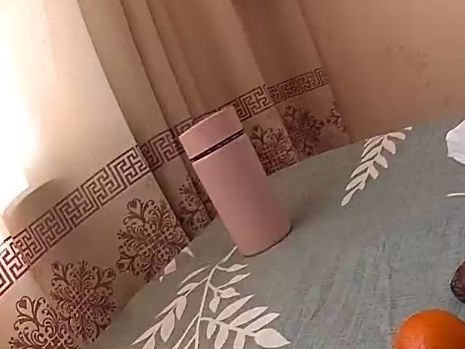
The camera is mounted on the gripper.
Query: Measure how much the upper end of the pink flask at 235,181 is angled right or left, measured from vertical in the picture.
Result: 26 deg left
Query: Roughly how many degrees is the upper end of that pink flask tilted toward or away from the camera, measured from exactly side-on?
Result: 10 deg toward
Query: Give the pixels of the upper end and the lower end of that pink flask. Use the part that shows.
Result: 203,114 and 269,248
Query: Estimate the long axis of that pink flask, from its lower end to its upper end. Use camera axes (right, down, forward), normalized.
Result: x=-0.46, y=-0.87, z=-0.16
